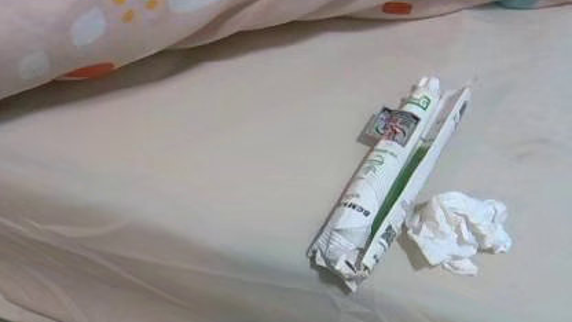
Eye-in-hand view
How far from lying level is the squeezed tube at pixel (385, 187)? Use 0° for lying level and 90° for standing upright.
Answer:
3°
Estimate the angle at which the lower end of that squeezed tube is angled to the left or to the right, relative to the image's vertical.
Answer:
29° to the left
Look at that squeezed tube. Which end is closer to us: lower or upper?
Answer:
the lower end
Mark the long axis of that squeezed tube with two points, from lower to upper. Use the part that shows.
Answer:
(332, 282) and (446, 79)
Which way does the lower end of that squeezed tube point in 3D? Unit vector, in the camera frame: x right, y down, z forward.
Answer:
[-0.44, 0.73, -0.53]
